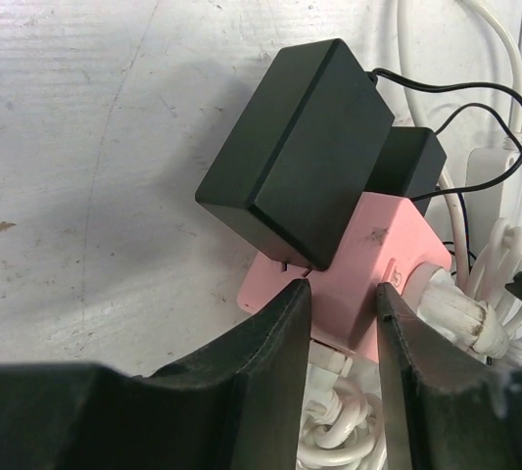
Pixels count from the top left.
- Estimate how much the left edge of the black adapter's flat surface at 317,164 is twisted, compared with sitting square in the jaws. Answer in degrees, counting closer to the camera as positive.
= 49
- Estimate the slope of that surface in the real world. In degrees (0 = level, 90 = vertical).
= 10°
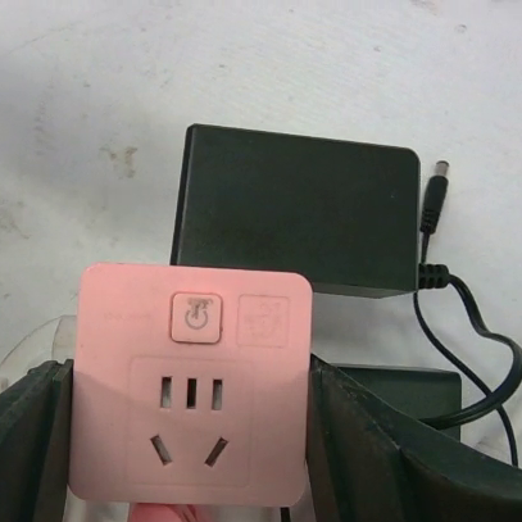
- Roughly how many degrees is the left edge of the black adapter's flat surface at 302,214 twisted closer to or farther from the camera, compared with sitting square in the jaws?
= closer by 3°
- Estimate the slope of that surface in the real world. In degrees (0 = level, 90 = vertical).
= 11°
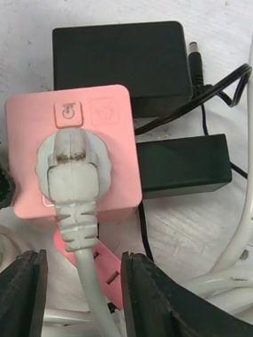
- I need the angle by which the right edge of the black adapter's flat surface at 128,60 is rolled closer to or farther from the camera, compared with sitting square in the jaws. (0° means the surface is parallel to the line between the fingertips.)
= closer by 6°
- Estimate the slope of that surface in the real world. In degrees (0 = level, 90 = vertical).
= 8°
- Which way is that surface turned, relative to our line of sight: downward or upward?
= up
